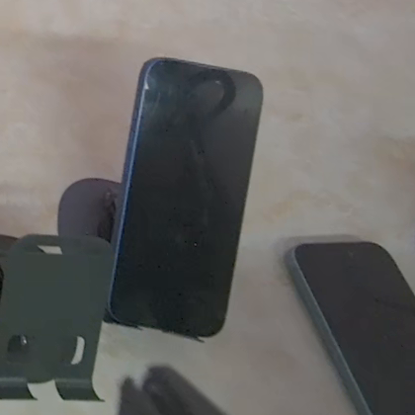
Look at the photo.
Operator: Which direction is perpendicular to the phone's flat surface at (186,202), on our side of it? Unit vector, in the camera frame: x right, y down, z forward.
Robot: x=0.52, y=0.22, z=-0.82
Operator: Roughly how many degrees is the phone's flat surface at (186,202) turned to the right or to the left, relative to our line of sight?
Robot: 31 degrees right.
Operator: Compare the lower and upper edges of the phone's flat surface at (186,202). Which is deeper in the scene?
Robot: Lower.
